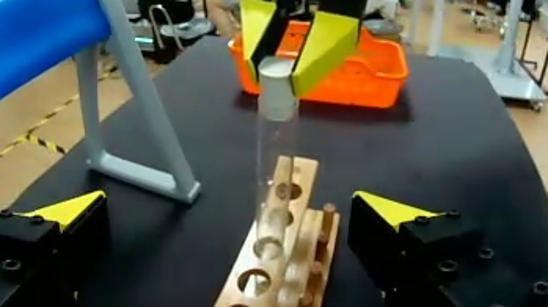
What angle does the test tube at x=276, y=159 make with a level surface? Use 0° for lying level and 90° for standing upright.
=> 86°
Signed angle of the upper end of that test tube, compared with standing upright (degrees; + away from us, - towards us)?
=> 3
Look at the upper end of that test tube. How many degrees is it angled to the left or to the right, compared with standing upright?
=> right by 2°
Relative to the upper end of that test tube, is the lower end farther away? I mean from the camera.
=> yes
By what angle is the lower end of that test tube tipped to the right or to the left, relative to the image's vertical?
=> left by 3°
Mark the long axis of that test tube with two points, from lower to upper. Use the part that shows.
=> x=269, y=261 and x=280, y=57
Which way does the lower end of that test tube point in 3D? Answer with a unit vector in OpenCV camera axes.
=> (-0.03, 0.80, 0.60)
